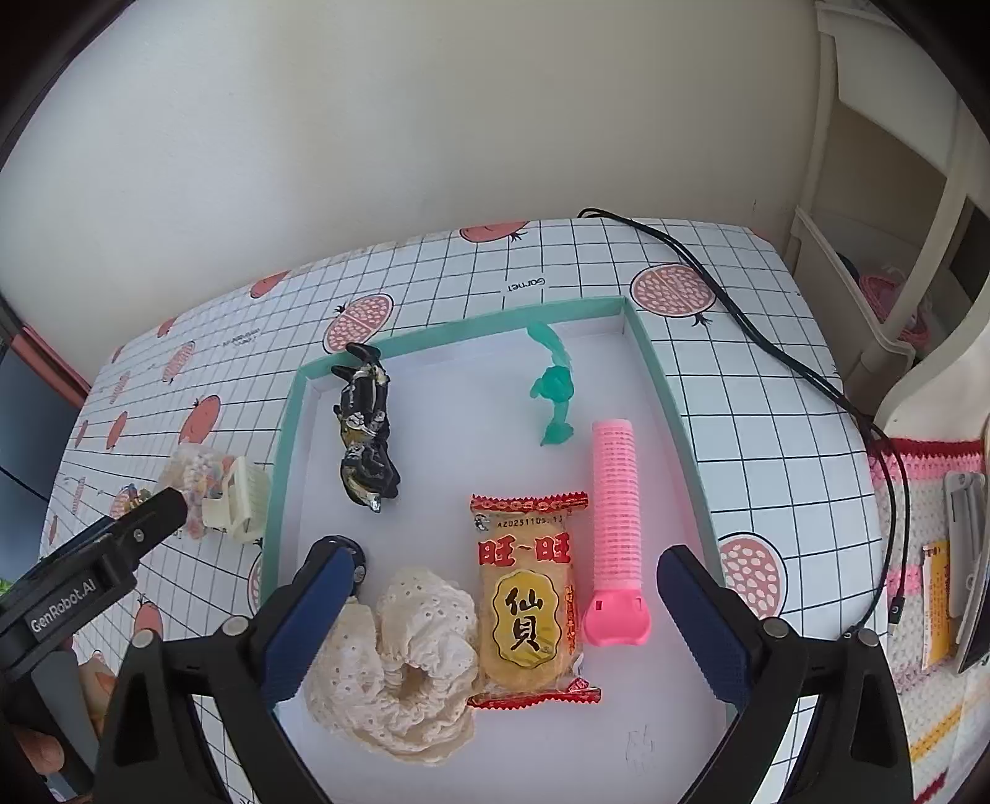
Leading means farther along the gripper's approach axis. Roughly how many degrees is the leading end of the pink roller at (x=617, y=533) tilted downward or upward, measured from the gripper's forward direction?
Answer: Up by 45 degrees.
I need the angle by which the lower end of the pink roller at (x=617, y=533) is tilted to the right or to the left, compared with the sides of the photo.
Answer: Right by 2 degrees.
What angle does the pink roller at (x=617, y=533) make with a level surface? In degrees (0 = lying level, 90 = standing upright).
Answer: 2 degrees.
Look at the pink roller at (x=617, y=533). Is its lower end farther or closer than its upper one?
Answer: Closer.
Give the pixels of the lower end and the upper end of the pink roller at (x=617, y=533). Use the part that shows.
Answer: (x=617, y=645) and (x=610, y=419)
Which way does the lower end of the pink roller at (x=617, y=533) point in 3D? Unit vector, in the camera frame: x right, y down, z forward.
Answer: x=-0.08, y=0.81, z=-0.58
